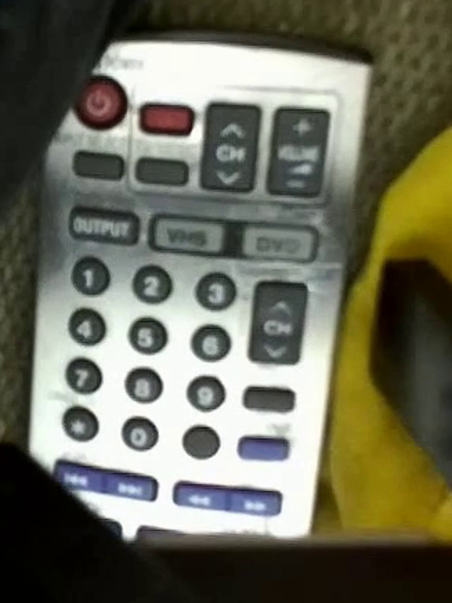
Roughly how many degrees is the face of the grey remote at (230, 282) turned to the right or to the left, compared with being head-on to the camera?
2° left

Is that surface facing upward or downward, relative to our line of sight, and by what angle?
17° down

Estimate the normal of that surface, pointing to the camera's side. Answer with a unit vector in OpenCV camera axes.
(-0.04, 0.31, -0.95)

